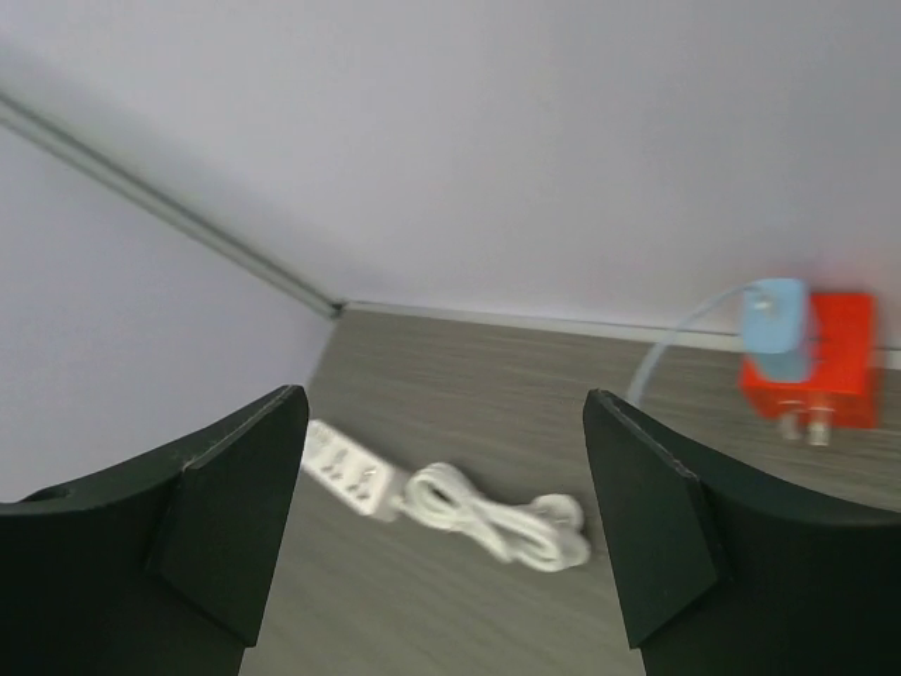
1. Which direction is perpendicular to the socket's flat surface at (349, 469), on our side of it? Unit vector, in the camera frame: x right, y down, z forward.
x=-0.61, y=-0.41, z=-0.67
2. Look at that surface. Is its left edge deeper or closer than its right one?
deeper
